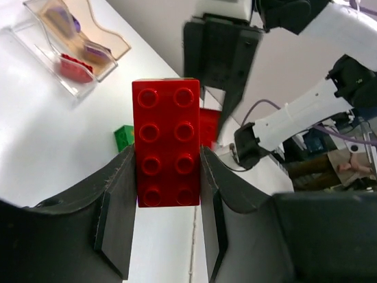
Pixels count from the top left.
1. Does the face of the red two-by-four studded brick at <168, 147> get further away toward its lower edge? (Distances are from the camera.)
yep
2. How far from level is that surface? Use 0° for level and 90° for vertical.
63°
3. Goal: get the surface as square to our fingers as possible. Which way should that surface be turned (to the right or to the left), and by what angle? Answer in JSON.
{"turn": "left", "degrees": 3}
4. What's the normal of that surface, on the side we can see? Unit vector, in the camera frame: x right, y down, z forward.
[0.06, 0.22, -0.97]
